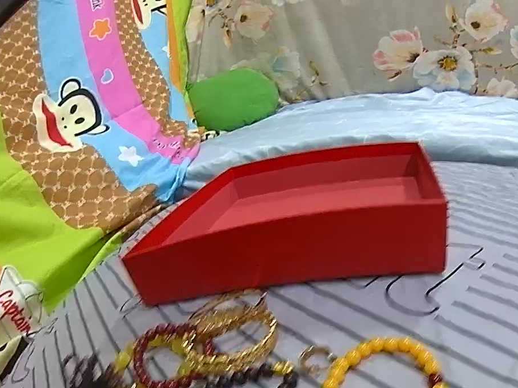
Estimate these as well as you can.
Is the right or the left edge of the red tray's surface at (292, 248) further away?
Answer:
left
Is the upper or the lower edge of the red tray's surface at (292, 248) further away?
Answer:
lower
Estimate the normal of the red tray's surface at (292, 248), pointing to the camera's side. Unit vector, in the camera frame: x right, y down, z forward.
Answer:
x=-0.28, y=0.36, z=-0.89
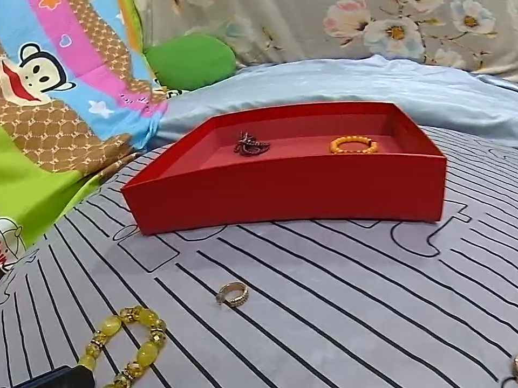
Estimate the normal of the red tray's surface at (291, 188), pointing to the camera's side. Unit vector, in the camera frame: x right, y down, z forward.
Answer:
x=-0.18, y=0.47, z=-0.86
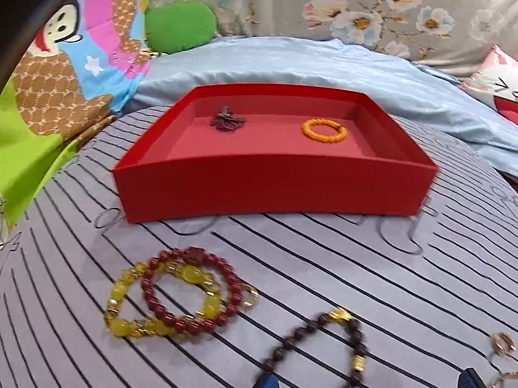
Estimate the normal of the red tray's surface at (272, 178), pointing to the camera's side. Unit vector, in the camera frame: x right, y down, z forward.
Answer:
x=-0.02, y=0.60, z=-0.80
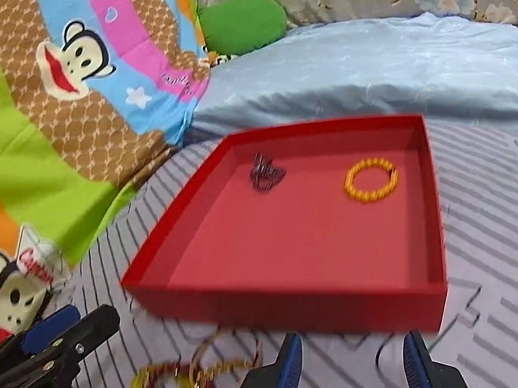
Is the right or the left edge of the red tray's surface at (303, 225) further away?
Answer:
left
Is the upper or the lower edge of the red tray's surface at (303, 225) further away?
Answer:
upper
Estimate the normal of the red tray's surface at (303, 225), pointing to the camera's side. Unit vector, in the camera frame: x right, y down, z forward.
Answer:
x=-0.33, y=-0.78, z=-0.53
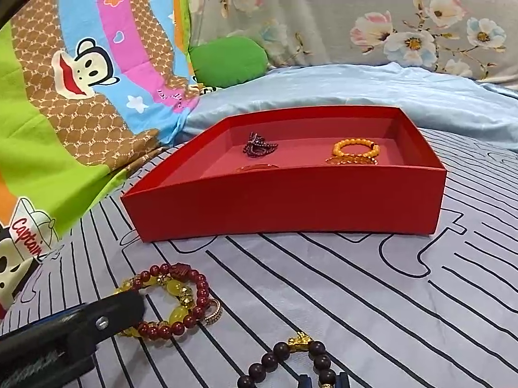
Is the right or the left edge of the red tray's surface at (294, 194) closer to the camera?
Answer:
right
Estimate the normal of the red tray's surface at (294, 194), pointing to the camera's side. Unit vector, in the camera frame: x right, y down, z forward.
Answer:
x=-0.25, y=0.51, z=-0.83
